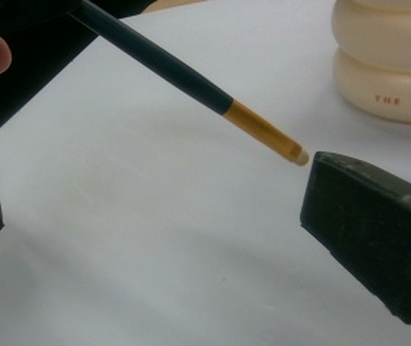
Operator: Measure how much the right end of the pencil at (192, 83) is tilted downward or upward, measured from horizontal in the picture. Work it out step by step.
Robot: Ends: right (308, 161); left (76, 6)
Result: down by 34°
